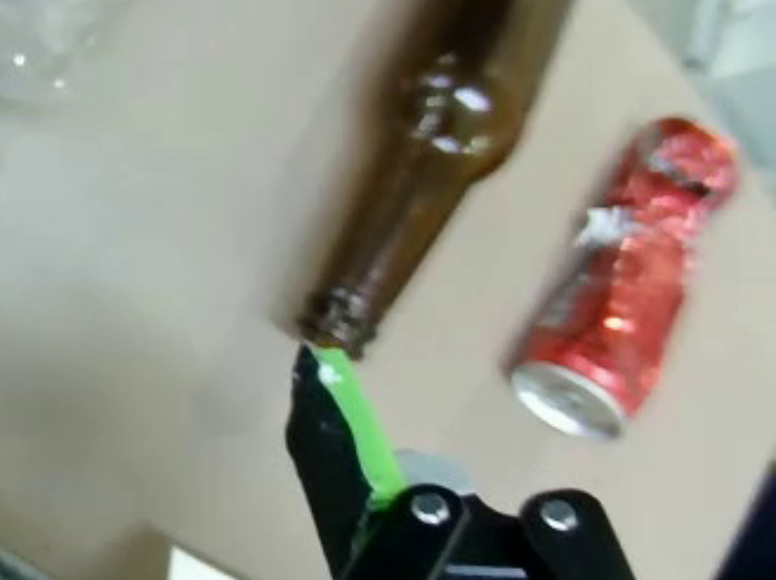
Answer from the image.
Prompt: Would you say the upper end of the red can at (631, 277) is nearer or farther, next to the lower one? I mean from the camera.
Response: farther

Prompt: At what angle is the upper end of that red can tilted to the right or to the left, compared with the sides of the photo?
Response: 25 deg right

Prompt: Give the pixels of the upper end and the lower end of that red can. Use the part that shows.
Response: (694, 122) and (555, 427)

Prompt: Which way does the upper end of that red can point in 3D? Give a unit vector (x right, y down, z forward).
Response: (0.52, -0.80, 0.30)

